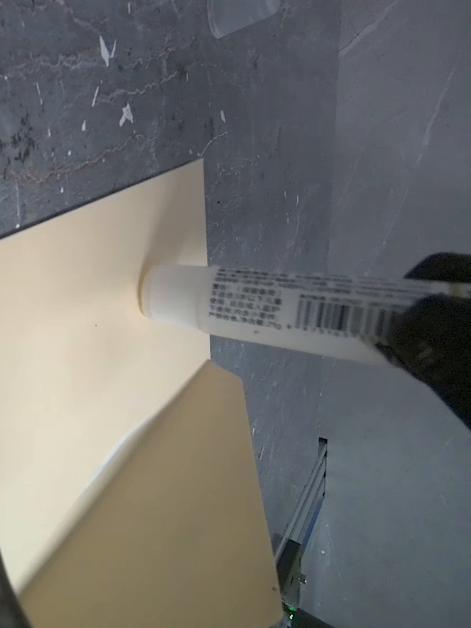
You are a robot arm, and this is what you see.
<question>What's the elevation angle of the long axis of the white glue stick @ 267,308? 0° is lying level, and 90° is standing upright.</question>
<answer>83 degrees.</answer>
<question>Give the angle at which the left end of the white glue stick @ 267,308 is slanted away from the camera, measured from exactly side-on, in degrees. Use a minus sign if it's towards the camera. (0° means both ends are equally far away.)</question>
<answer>7</answer>
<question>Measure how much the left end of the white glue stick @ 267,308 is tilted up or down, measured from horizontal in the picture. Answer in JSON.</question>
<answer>{"direction": "up", "degrees": 8}</answer>
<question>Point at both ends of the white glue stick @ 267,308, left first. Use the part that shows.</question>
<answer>140,289 and 462,337</answer>
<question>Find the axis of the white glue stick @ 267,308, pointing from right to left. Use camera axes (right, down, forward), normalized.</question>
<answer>(-0.97, -0.17, 0.17)</answer>
